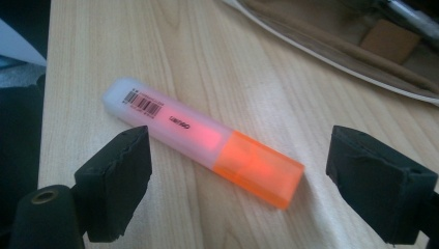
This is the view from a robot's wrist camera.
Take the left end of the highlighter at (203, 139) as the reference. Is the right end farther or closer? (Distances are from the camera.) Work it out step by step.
Ends: right (296, 190); left (108, 87)
Axis, left to right (right, down, forward): (0.86, 0.44, -0.25)
Result: Closer
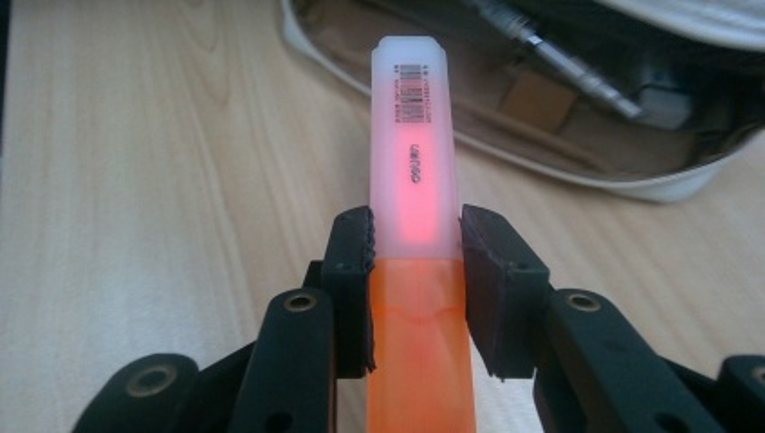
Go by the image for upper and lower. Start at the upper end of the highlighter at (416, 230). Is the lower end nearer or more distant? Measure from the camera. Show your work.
Ends: lower (424, 432); upper (407, 35)
Axis, upper to lower (right, down, forward): (0.00, 0.88, -0.47)
Result: Nearer
